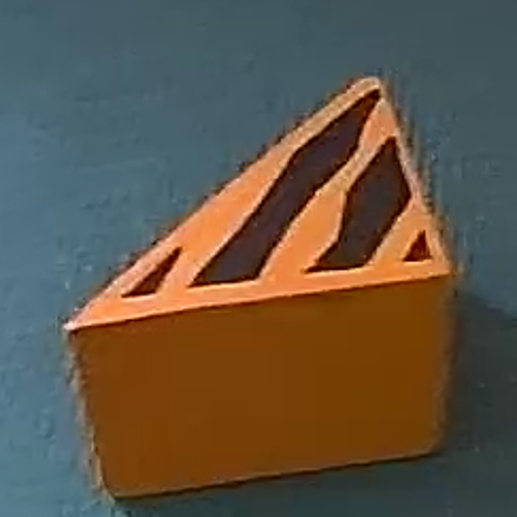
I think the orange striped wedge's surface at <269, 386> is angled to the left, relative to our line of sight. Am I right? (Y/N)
N

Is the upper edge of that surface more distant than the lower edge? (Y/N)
N

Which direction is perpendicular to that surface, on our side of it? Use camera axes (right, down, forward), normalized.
x=0.16, y=0.62, z=-0.77

